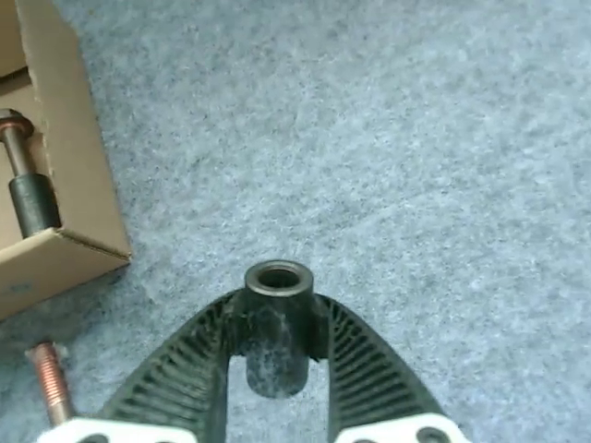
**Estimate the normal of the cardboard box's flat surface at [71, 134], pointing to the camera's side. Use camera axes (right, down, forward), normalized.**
x=0.93, y=-0.36, z=-0.02

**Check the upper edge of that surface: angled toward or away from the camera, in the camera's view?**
Away from the camera.

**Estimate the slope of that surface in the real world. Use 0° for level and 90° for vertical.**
88°.

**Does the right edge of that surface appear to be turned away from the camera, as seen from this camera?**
Yes.

